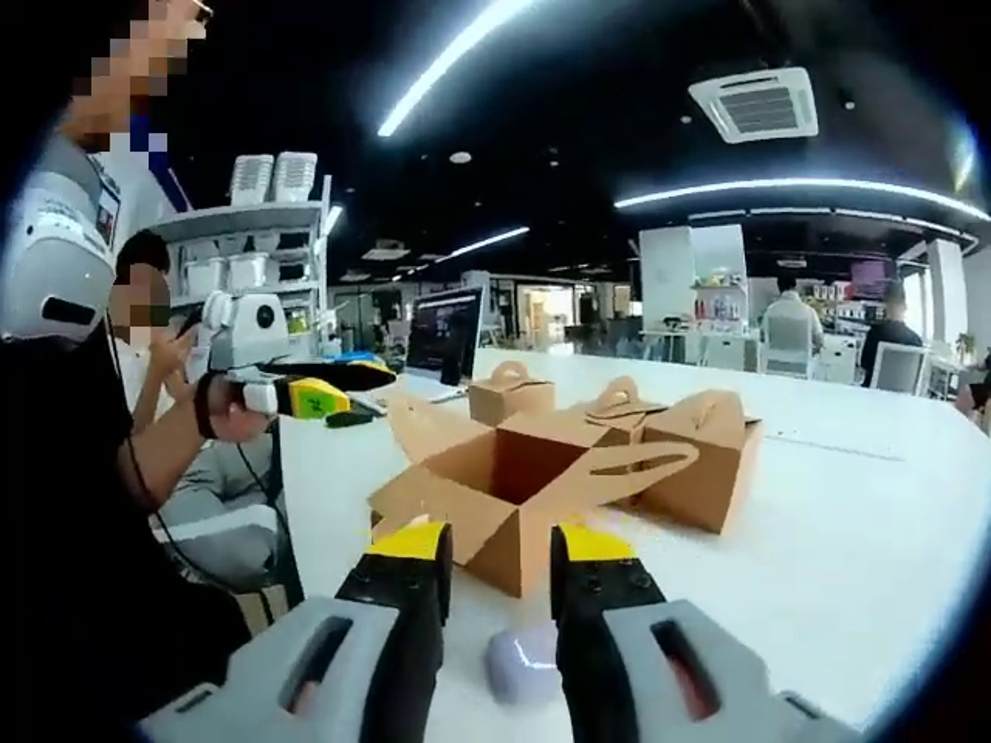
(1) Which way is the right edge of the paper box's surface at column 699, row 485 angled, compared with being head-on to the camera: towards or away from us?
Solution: Towards us.
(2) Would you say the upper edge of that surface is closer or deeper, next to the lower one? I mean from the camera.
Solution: Closer.
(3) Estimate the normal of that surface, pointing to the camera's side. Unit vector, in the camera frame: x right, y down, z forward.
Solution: [-0.83, 0.14, -0.54]
